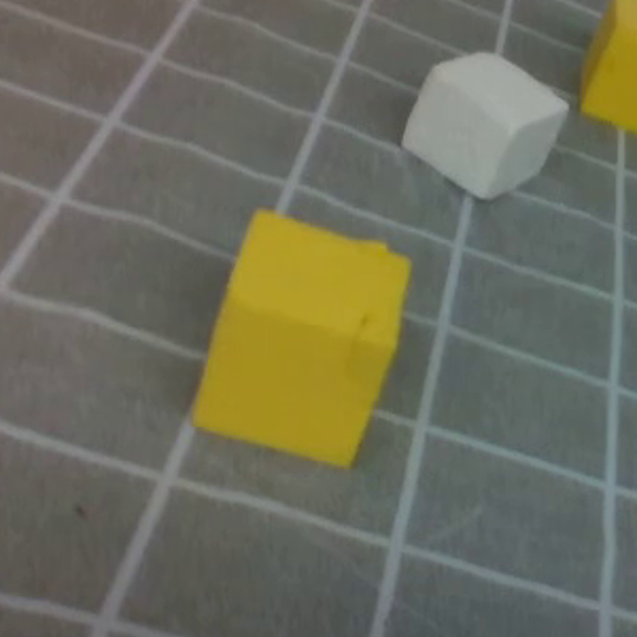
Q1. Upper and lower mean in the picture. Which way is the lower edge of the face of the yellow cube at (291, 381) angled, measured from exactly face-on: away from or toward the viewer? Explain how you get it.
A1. Normal (right, down, forward): x=-0.14, y=0.56, z=-0.82
Result: away

